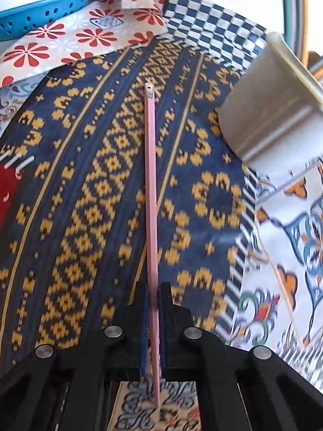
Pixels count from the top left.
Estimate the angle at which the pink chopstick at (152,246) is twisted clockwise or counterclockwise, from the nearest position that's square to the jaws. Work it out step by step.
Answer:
Ends: upper (149,83); lower (156,408)
Axis, lower to upper (right, down, forward): [-0.03, -0.97, 0.23]
Fingers: [-0.04, -0.19, 0.98]
Result: 2 degrees CCW
